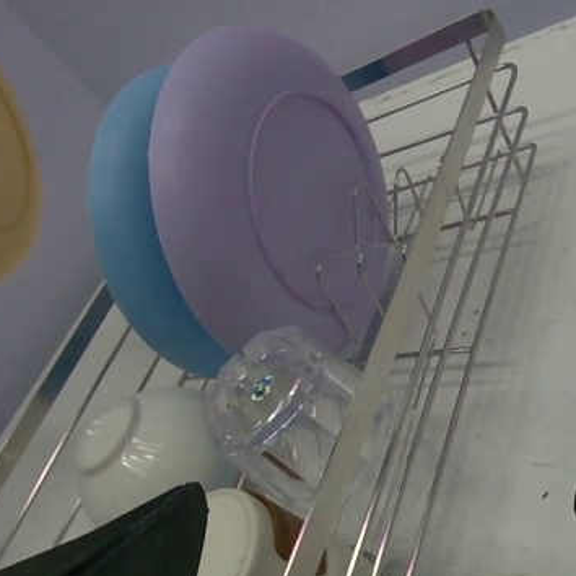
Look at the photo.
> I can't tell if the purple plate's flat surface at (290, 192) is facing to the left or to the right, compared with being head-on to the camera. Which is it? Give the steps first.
Normal (right, down, forward): [0.69, -0.06, -0.72]
Result: to the right
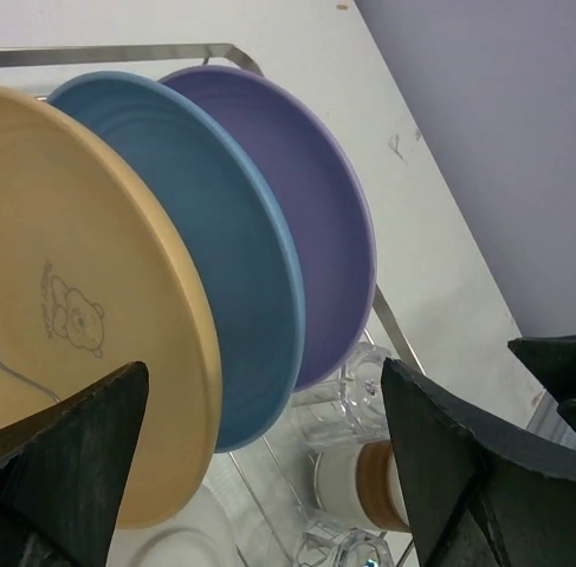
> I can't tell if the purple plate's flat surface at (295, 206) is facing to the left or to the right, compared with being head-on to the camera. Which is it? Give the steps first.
Normal (right, down, forward): [-0.41, 0.27, -0.87]
Result: to the left
